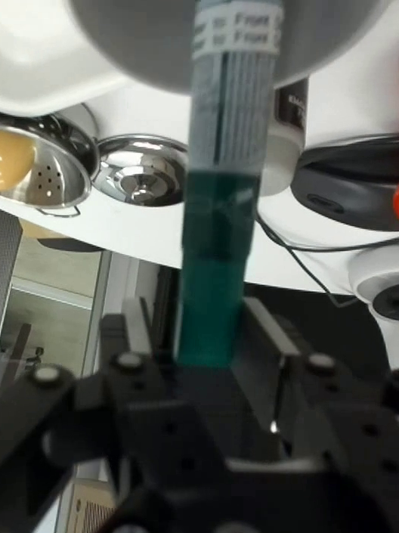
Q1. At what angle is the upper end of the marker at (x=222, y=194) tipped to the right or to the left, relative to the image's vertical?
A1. to the right by 6 degrees

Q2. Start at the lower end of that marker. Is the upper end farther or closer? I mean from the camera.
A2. closer

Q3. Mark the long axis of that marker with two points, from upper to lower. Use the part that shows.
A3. (x=242, y=0) and (x=204, y=370)

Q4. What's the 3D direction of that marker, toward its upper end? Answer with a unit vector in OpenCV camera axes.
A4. (0.08, -0.92, -0.39)

